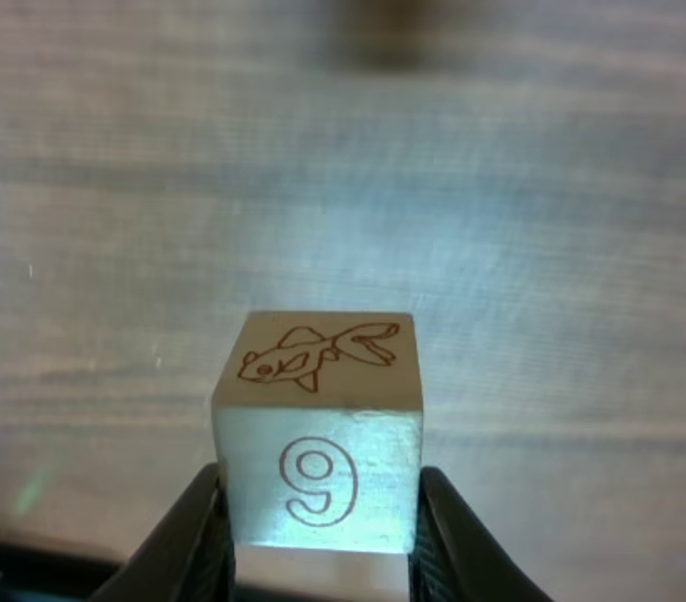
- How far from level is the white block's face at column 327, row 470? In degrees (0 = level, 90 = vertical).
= 19 degrees
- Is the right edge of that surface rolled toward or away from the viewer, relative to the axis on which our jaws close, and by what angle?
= Toward by 7 degrees
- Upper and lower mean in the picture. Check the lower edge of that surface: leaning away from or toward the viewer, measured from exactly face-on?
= Away
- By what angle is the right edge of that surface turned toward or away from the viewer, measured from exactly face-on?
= Toward by 8 degrees
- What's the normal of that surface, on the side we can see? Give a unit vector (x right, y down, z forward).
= (-0.09, 0.36, -0.93)
